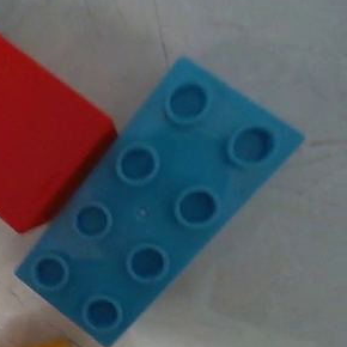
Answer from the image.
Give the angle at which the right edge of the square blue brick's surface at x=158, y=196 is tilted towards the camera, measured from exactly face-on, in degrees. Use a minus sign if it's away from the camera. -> -3
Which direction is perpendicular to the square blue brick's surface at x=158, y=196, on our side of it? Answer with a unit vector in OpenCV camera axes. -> [0.08, -0.02, -1.00]
